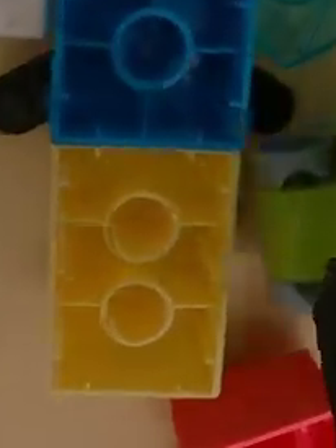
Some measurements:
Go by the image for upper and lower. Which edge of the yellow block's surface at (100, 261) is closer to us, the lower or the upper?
The upper edge
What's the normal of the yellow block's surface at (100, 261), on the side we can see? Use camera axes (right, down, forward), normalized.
[0.07, 0.43, -0.90]
